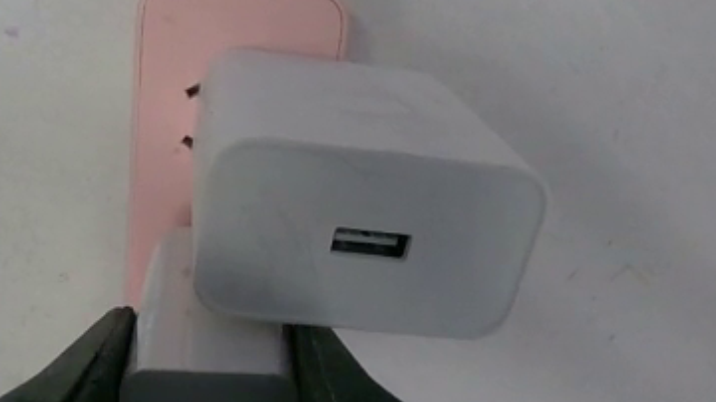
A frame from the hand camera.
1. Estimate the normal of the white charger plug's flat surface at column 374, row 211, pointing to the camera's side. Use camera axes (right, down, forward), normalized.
(0.20, 0.39, -0.90)
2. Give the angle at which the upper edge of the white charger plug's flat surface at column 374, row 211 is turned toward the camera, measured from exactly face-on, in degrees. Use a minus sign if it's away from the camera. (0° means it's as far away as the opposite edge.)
24
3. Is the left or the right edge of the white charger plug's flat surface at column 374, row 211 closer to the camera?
left
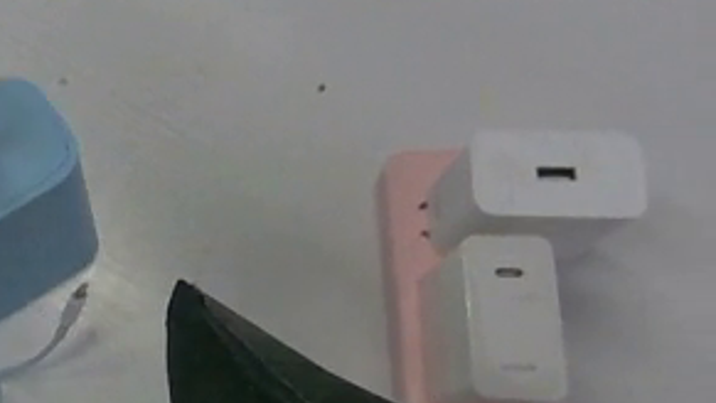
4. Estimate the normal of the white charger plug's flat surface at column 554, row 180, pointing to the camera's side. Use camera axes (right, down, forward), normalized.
(0.19, -0.32, -0.93)
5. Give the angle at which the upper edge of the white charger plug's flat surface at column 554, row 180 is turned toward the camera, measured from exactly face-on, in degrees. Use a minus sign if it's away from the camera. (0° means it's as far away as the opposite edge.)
-21
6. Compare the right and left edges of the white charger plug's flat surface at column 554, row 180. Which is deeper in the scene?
right
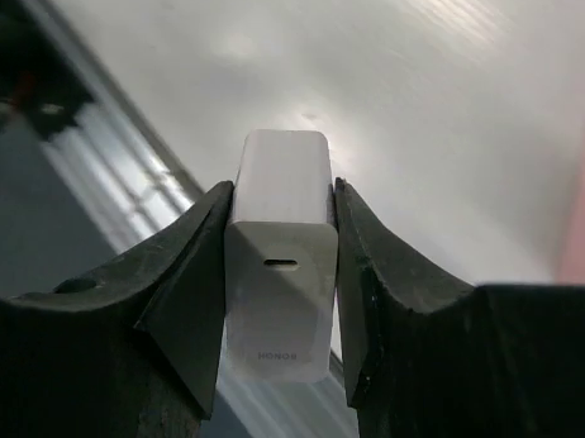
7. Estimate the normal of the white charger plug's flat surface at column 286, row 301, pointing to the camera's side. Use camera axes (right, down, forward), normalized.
(-0.02, 0.51, -0.86)
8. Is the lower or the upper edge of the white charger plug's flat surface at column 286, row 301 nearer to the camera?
upper
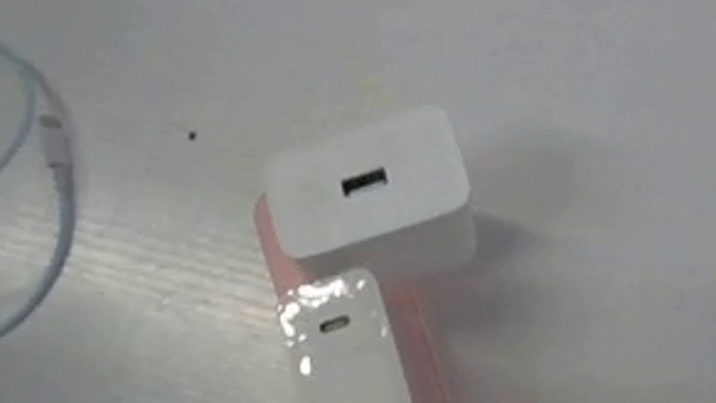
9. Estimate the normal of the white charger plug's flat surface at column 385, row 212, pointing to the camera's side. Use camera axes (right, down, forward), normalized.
(-0.16, -0.32, -0.94)
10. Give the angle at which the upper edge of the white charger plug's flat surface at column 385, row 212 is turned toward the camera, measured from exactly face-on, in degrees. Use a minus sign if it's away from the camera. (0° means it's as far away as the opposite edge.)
-18
